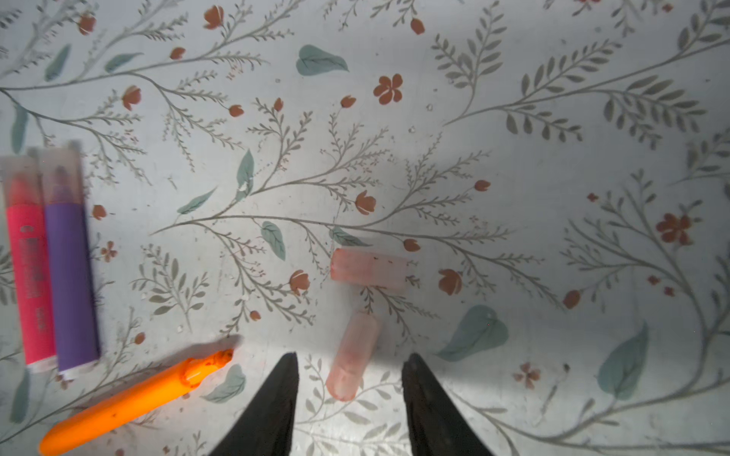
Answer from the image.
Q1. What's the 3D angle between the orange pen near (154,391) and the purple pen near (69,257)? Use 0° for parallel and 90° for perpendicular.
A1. 80°

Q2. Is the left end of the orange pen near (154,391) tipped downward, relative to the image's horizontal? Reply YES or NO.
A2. YES

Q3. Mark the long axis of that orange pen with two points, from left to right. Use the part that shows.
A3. (38,449) and (233,352)

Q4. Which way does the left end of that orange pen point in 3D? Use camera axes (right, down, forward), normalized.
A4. (-0.90, 0.44, 0.04)

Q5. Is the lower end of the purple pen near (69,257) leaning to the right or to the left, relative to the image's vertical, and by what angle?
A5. 5° to the right

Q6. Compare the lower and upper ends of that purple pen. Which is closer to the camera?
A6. The lower end

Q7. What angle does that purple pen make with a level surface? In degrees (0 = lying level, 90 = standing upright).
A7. 0°

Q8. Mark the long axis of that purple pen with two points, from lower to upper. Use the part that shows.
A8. (80,375) and (59,141)

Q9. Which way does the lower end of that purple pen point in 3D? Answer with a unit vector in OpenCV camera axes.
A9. (0.27, 0.95, -0.13)

